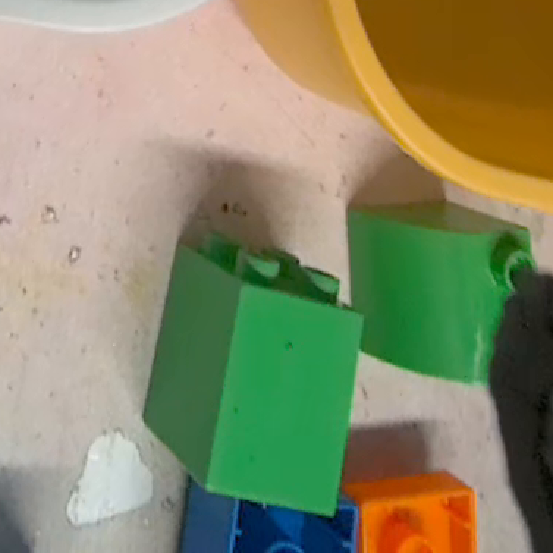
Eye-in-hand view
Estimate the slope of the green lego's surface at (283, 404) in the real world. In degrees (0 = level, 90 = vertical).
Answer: 2°
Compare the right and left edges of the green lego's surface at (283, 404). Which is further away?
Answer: The right edge
